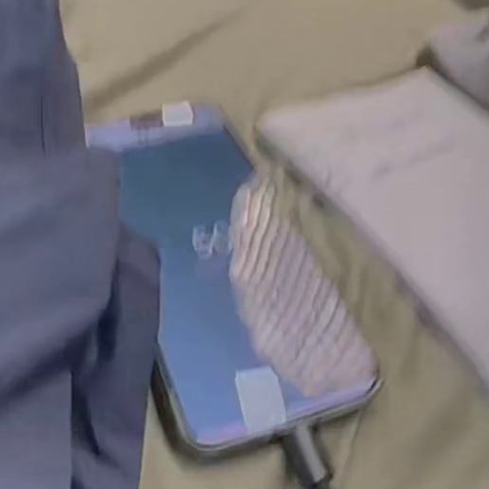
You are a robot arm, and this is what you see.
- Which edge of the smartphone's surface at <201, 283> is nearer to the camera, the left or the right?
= left
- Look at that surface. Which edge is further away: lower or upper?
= upper
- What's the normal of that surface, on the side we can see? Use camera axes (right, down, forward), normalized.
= [0.22, -0.63, -0.75]
